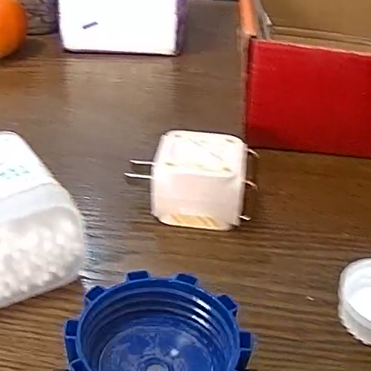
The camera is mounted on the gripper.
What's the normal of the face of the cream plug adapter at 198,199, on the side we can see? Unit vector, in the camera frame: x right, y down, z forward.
x=-0.12, y=0.52, z=-0.85
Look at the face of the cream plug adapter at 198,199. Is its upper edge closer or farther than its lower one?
closer
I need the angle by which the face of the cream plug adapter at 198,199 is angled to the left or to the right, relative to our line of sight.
to the left by 7 degrees
